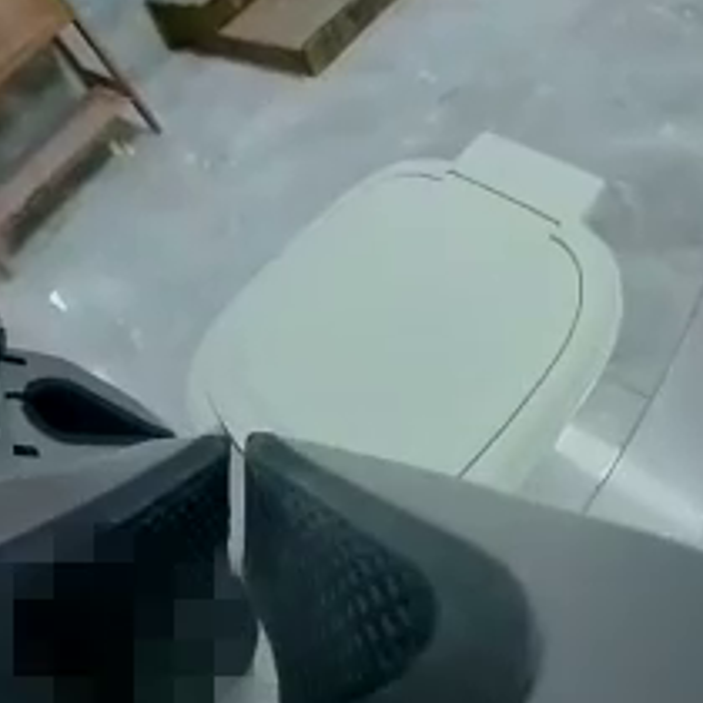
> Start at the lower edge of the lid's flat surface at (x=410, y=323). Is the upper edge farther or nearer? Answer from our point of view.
Farther.
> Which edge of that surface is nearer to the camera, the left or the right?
Right.
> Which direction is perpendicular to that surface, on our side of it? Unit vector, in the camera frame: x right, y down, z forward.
[-0.26, -0.36, -0.89]
